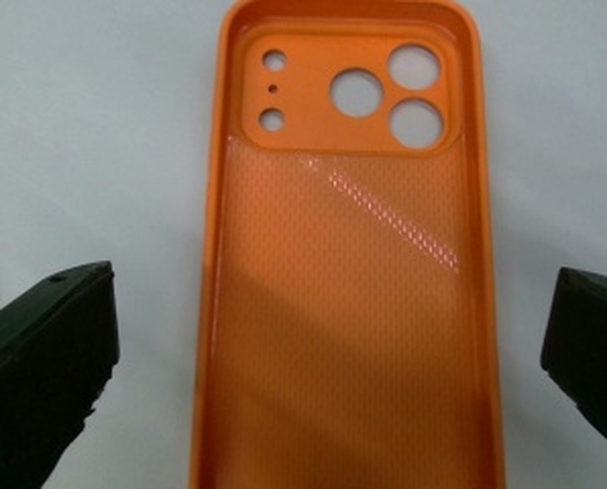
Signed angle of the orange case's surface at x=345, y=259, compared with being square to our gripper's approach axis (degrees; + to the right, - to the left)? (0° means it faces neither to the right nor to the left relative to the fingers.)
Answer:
-2
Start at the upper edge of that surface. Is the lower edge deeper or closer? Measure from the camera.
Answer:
closer
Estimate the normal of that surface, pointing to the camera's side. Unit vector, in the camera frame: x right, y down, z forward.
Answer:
[0.02, -0.21, -0.98]
